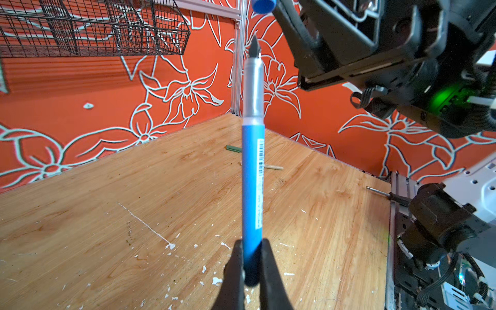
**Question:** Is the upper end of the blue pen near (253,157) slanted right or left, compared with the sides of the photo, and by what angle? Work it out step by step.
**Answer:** Ends: upper (255,36); lower (251,285)
Result: Right by 1 degree

